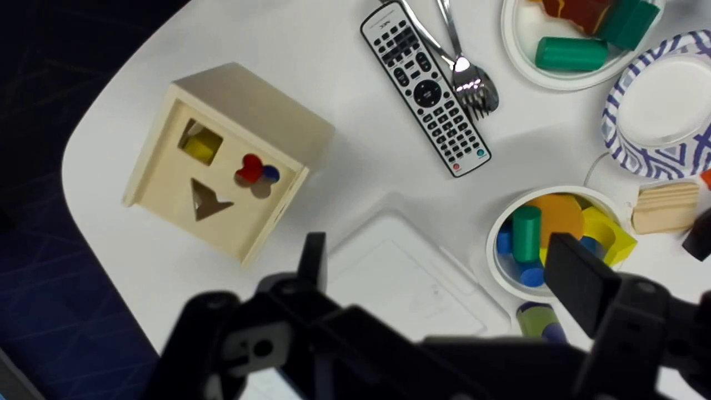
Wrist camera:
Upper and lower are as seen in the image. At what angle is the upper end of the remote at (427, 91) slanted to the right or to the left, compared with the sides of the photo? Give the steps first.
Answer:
Ends: upper (377, 9); lower (473, 169)
Result: Left by 31 degrees.
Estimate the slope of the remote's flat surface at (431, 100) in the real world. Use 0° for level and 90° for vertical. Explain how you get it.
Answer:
Normal (right, down, forward): x=-0.09, y=0.43, z=-0.90
Up: x=-0.11, y=0.42, z=-0.90
Result: 1 degree.
